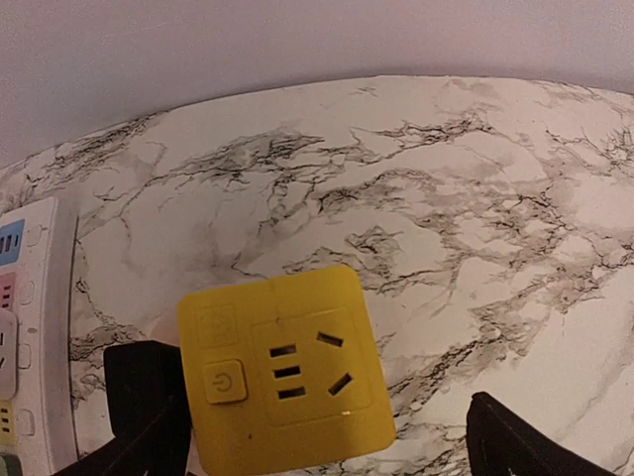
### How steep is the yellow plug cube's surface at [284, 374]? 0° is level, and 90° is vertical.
2°

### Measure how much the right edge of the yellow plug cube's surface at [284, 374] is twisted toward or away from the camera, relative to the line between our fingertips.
away by 3°

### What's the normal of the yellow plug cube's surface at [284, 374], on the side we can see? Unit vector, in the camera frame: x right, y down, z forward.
[0.01, -0.40, -0.92]

